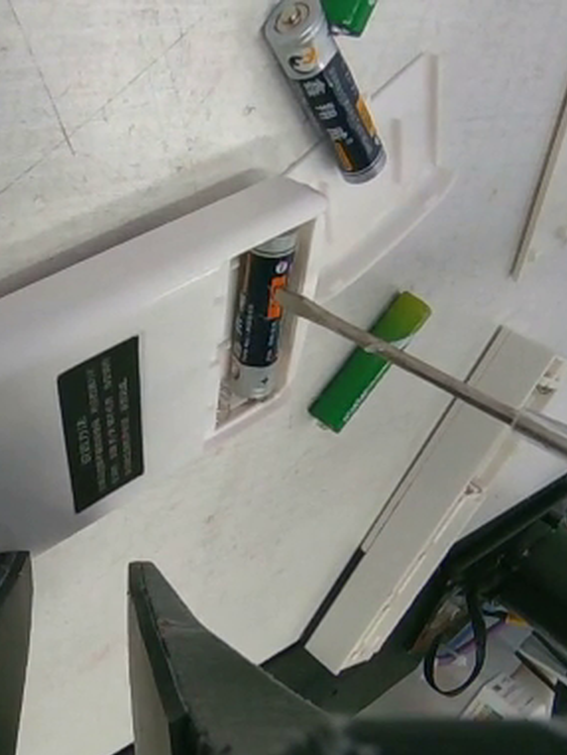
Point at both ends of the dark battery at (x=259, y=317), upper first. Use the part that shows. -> (x=270, y=232) and (x=249, y=399)
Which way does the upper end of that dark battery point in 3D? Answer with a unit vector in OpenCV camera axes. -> x=0.11, y=-0.74, z=-0.67
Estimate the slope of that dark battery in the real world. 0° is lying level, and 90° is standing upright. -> 3°
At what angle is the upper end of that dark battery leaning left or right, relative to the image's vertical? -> 7° right
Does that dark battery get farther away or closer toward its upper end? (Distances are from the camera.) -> Closer
